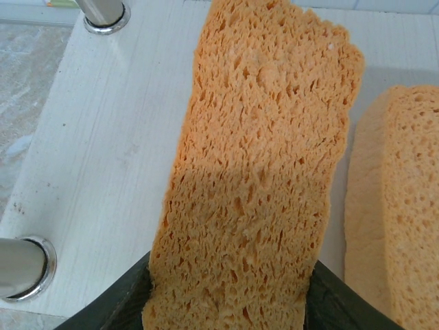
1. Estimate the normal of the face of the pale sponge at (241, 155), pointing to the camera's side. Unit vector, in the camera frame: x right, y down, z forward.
(-0.07, -0.03, -1.00)
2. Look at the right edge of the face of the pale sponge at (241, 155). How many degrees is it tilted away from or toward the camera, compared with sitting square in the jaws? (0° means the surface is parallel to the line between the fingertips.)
3° toward the camera
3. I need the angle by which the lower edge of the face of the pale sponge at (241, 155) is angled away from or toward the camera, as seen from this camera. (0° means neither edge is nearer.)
4° toward the camera
